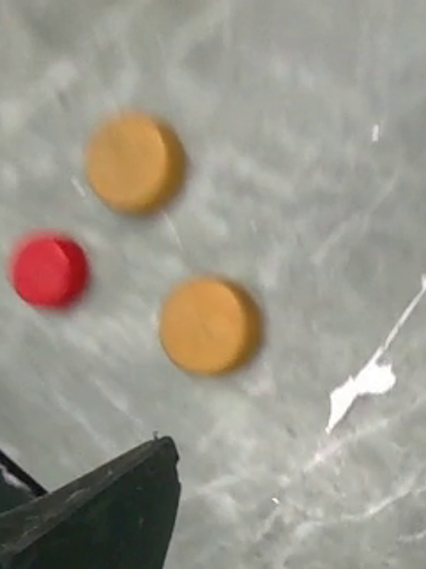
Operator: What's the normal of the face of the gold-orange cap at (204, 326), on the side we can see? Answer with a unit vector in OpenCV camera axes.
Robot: [-0.47, -0.09, -0.88]
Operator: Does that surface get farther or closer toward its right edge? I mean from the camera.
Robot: Closer.
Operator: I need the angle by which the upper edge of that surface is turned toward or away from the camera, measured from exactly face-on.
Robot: 3° away from the camera.
